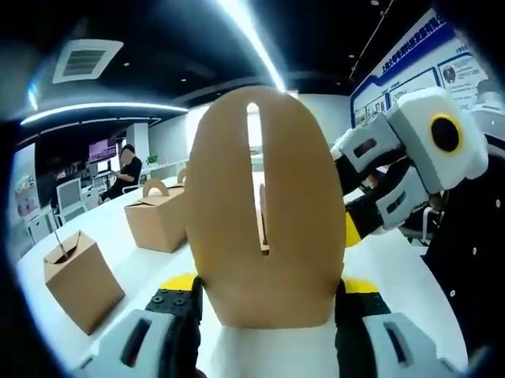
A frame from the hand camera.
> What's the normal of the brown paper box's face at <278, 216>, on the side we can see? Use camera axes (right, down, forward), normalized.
[-0.12, 0.24, -0.96]
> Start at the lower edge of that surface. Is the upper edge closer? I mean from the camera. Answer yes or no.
yes
